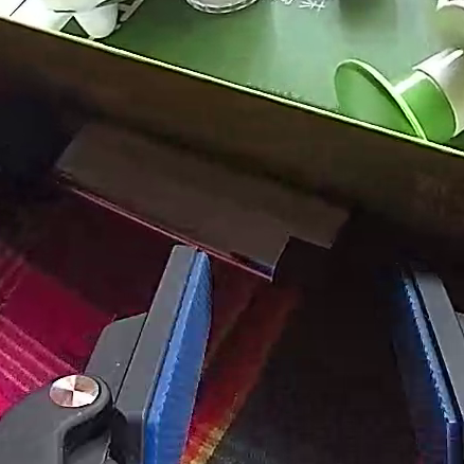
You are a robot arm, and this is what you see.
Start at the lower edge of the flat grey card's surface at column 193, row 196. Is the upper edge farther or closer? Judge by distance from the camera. farther
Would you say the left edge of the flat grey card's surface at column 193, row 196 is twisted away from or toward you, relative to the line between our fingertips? away from me
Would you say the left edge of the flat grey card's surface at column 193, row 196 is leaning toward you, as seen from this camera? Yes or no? no
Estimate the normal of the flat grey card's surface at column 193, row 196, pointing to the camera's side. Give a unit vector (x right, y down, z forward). (-0.25, -0.36, -0.90)
